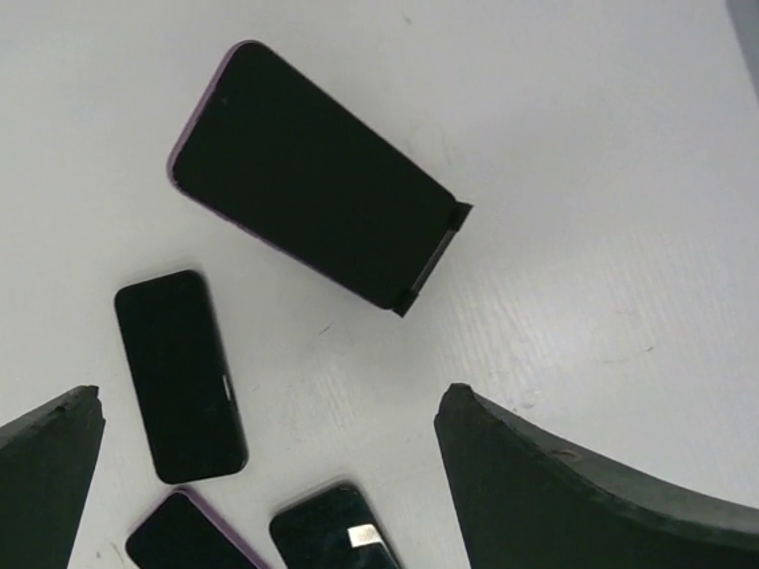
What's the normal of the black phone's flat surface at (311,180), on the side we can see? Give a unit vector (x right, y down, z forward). [0.56, 0.28, -0.78]
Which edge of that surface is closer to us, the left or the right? the left edge
